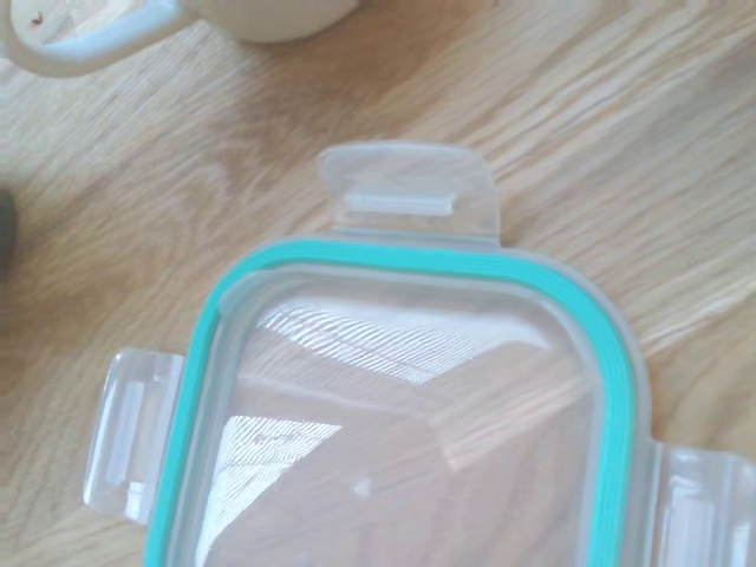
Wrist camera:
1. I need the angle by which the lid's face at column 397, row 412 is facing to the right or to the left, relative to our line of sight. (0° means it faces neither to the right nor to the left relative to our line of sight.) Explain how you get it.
Normal (right, down, forward): [-0.41, -0.22, -0.89]
Result: to the left by 23°
